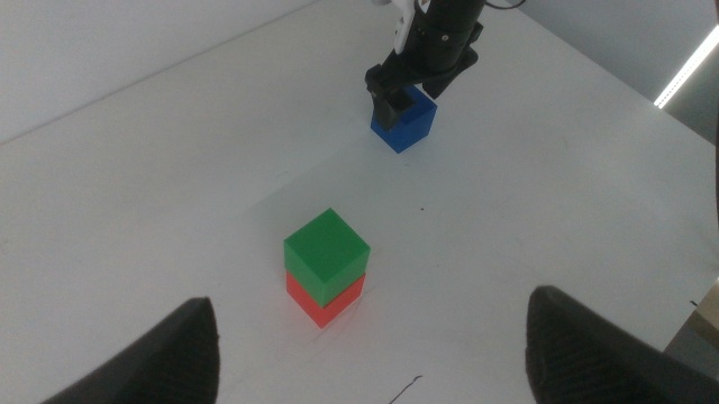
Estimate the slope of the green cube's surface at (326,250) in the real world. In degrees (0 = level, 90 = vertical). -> 9 degrees
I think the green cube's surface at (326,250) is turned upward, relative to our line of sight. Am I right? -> yes
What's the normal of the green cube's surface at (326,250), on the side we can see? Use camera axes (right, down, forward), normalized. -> x=0.10, y=-0.45, z=-0.89
